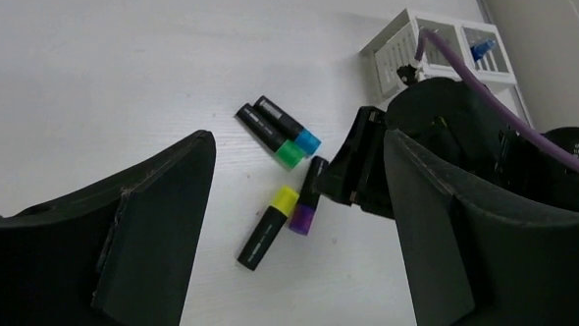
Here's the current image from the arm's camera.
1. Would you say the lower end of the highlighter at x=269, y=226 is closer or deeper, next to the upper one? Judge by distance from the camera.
Closer.
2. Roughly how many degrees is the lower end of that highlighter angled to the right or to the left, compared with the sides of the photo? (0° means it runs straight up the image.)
To the left by 31 degrees.
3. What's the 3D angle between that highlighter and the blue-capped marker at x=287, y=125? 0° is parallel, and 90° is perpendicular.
86 degrees.
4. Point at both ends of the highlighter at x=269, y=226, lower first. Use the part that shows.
x=244, y=266 and x=292, y=188
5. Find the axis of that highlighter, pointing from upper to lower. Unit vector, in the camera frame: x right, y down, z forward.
(-0.50, 0.78, -0.39)
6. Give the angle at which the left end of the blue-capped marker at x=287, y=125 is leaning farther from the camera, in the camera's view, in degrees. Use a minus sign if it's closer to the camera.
-3
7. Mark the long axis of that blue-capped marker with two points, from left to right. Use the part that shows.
x=258, y=100 and x=316, y=150
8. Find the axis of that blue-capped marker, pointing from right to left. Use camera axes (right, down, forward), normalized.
(-0.76, -0.64, -0.12)
